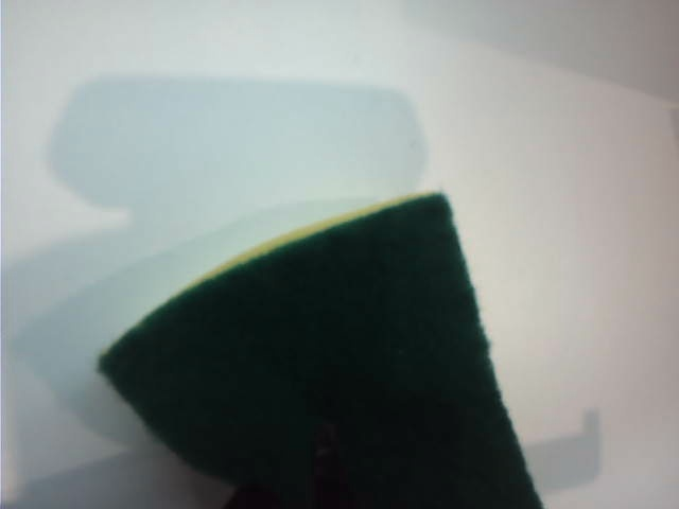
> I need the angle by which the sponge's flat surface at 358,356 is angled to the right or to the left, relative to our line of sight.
26° right
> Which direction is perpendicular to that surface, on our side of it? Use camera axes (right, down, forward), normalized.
[0.40, -0.06, -0.92]
